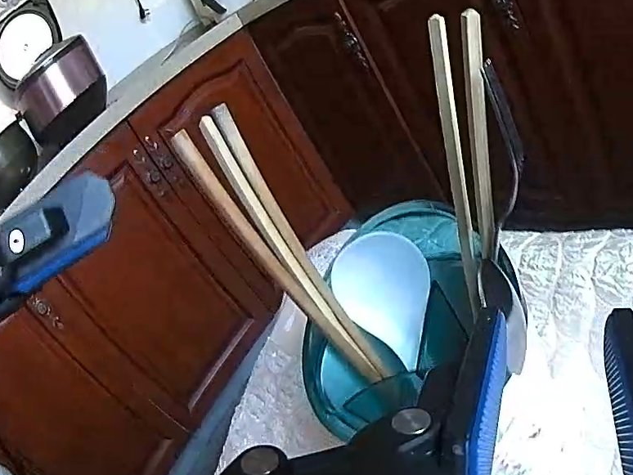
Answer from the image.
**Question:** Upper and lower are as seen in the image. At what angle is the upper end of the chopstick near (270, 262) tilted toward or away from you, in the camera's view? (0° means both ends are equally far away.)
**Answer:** Toward by 19°.

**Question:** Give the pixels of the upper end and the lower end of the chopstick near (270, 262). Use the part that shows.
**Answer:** (174, 134) and (380, 379)

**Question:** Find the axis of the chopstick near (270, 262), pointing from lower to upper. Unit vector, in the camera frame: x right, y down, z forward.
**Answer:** x=-0.60, y=-0.73, z=-0.32

